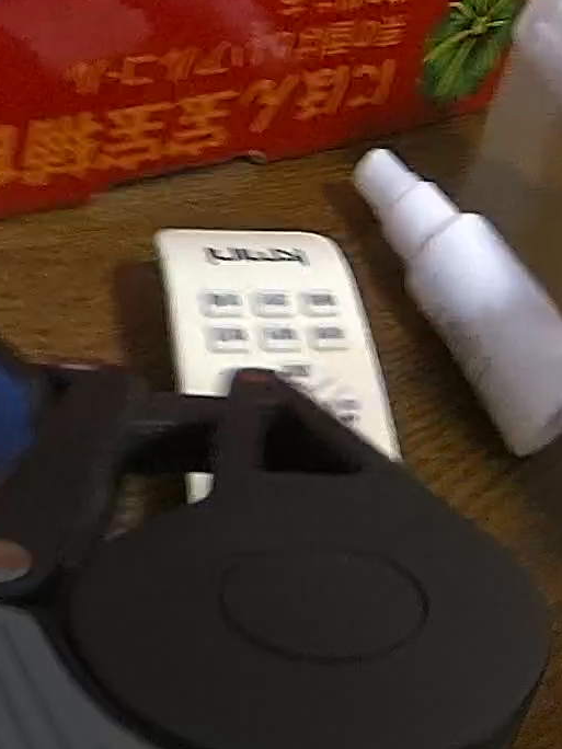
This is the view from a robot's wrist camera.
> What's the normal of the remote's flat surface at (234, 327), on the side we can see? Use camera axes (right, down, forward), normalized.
x=0.35, y=-0.55, z=-0.76
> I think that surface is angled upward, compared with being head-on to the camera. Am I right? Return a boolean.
True
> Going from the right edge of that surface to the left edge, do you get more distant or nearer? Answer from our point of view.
Nearer
